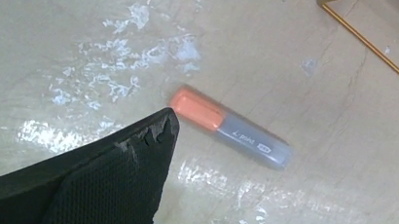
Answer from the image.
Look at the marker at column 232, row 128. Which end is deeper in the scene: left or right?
Right

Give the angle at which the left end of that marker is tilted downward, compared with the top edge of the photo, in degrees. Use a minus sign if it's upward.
-31

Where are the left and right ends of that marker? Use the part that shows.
column 174, row 94 and column 288, row 161

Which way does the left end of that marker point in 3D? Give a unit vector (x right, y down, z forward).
[-0.84, -0.52, -0.16]

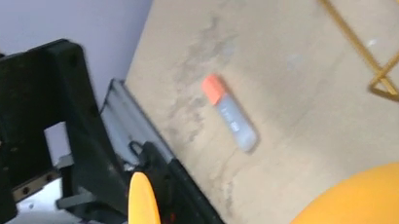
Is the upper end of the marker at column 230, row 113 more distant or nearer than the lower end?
More distant

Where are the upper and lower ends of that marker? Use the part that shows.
column 205, row 78 and column 254, row 147

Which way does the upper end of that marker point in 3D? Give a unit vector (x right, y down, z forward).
[-0.41, -0.60, 0.69]

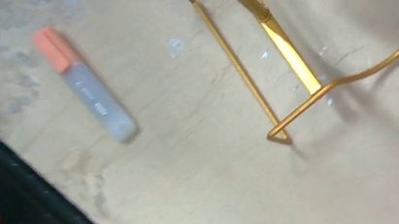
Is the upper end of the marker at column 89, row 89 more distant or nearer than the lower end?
More distant

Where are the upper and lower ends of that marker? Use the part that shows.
column 39, row 31 and column 130, row 138

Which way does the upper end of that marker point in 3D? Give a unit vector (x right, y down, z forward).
[-0.53, -0.72, 0.45]

